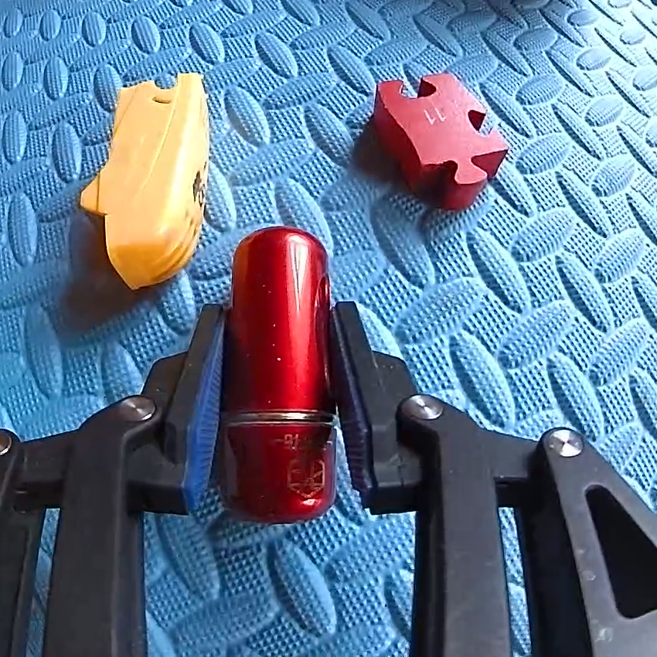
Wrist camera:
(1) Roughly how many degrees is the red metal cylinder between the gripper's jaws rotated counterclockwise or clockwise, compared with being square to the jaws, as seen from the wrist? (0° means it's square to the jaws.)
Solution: 1 deg CW
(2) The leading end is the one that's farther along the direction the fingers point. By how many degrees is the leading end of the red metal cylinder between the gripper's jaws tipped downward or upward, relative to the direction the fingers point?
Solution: 46 deg up
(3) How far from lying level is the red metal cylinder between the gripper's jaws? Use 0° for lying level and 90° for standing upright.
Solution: 4 deg
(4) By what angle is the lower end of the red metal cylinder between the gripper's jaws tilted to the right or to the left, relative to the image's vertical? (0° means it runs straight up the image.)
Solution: 1 deg left
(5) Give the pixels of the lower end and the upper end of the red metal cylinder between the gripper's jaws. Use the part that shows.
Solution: column 275, row 522 and column 279, row 227
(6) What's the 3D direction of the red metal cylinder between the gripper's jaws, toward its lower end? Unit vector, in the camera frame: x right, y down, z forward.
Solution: (0.02, 0.98, -0.22)
